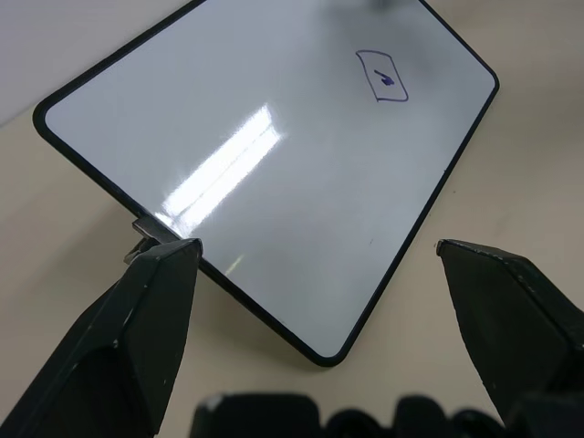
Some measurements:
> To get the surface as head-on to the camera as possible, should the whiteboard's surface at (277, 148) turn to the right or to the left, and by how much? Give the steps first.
Normal (right, down, forward): x=0.37, y=-0.24, z=-0.90
Result: turn it to the left by 22 deg
